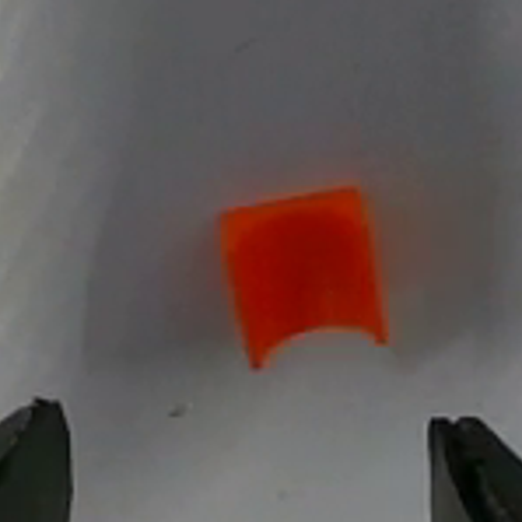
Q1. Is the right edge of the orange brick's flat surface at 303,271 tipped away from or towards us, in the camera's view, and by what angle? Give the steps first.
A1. Normal (right, down, forward): x=0.00, y=0.32, z=-0.95
Result: Away by 1°.

